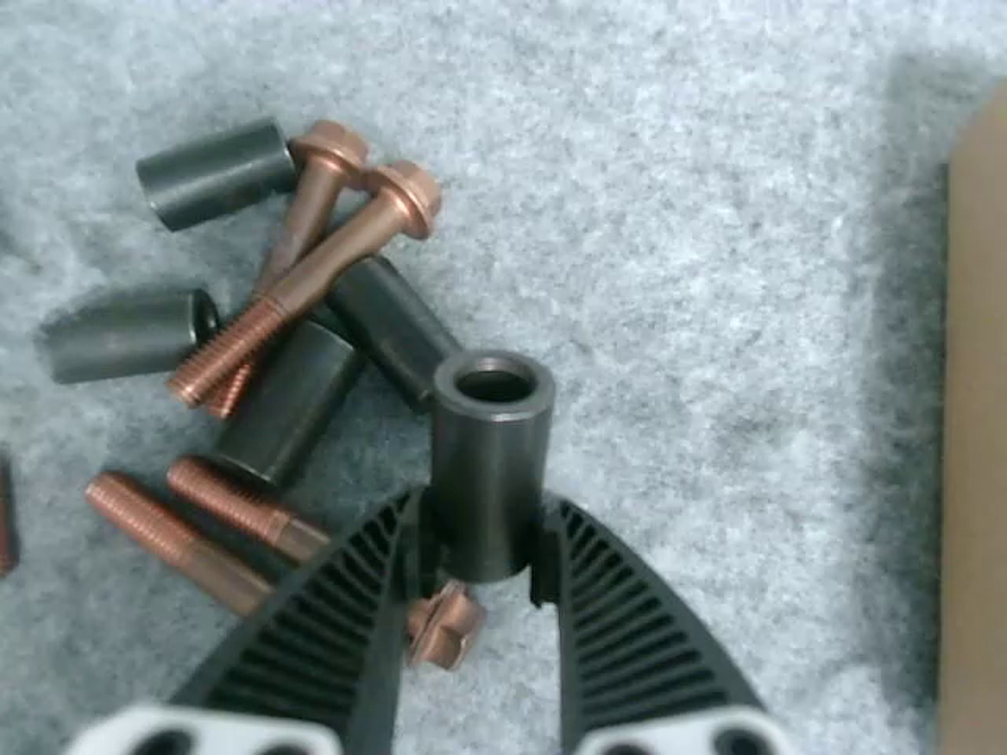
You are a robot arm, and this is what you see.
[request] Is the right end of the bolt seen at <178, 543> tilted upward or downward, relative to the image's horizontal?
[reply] Downward
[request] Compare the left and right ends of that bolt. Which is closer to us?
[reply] The right end
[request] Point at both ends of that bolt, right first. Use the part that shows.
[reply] <259, 603> and <91, 480>
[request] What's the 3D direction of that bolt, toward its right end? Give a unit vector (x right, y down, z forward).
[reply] x=0.84, y=0.50, z=-0.23
